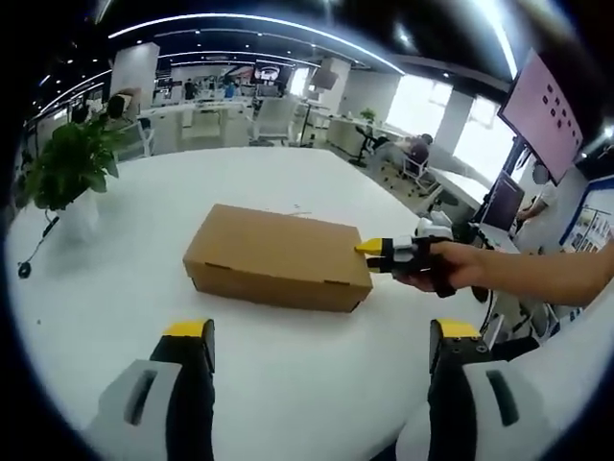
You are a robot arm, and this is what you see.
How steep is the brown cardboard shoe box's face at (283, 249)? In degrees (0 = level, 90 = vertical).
0 deg
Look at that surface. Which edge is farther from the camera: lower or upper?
The upper edge
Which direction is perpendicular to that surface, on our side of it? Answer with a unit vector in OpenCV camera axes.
[0.20, -0.76, -0.62]
